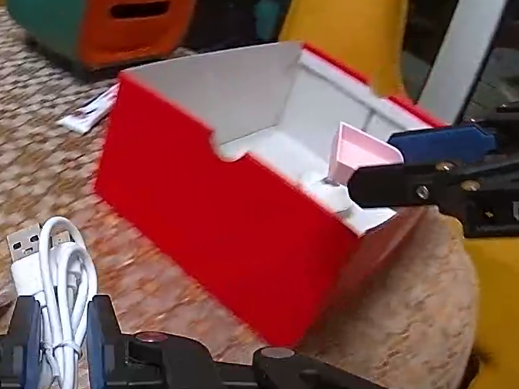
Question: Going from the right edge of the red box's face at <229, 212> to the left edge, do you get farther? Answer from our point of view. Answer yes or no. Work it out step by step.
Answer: Normal (right, down, forward): x=-0.54, y=0.27, z=-0.80
Result: Yes.

